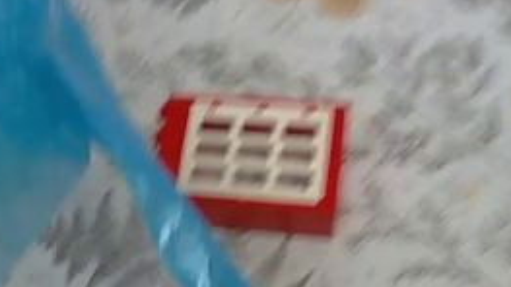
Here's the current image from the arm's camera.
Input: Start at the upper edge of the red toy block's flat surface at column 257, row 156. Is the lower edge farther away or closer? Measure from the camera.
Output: closer
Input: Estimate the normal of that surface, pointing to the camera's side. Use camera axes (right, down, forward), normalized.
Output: x=-0.04, y=-0.52, z=-0.85
